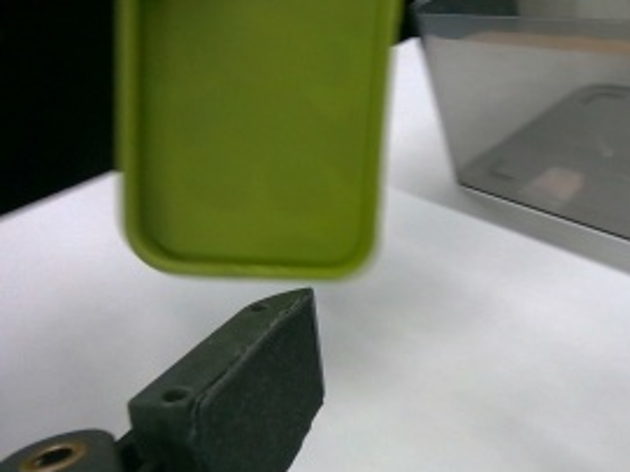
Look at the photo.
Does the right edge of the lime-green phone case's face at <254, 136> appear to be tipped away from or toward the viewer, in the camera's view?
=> Toward.
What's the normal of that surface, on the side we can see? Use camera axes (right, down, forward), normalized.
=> [-0.13, 0.10, -0.99]
